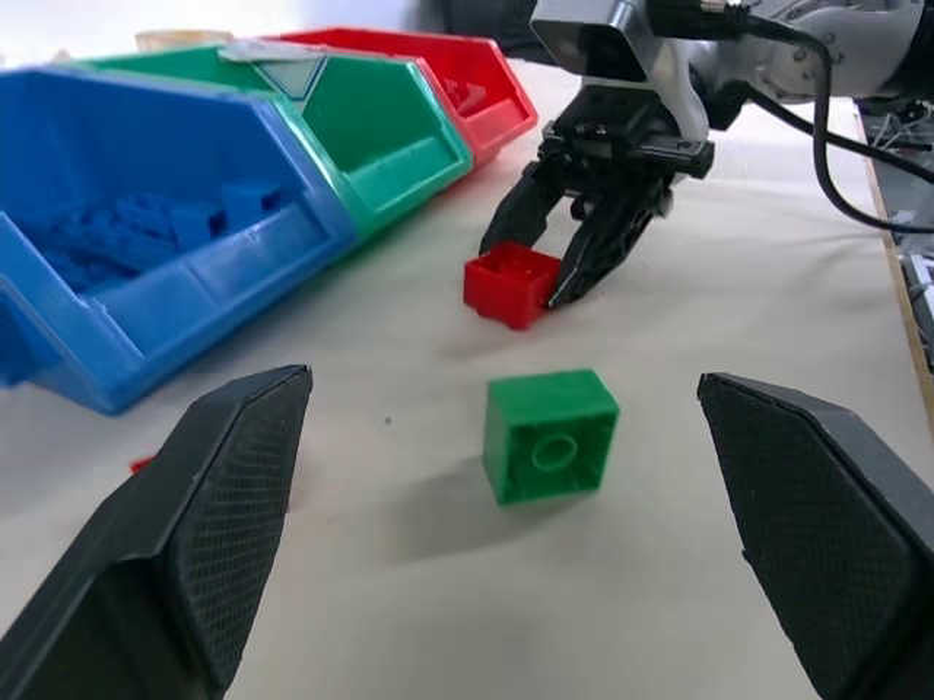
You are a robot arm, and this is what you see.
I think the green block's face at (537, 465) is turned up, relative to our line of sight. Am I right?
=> no
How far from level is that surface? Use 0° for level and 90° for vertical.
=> 89 deg
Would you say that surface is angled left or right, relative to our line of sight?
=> right
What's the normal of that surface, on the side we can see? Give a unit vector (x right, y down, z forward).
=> x=0.24, y=0.55, z=-0.80
